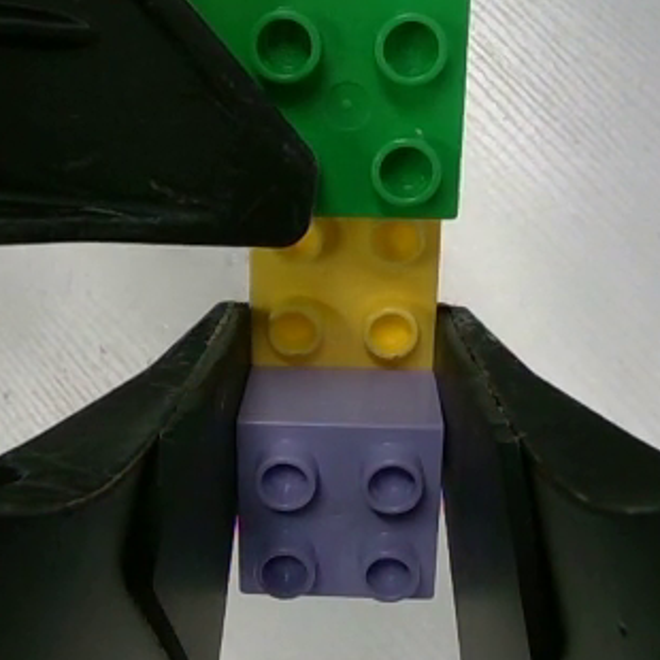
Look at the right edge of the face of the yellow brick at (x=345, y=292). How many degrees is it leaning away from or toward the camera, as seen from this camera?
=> away by 1 deg
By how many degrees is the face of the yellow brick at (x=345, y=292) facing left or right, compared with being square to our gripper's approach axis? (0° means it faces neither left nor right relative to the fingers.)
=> right by 2 deg
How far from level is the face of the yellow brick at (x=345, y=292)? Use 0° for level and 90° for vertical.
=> 22 deg
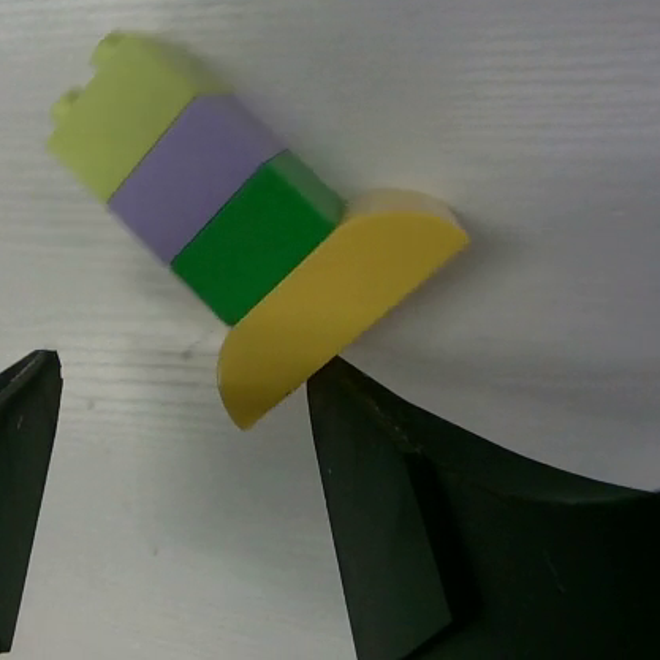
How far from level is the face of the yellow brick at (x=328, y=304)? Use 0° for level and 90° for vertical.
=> 4 deg
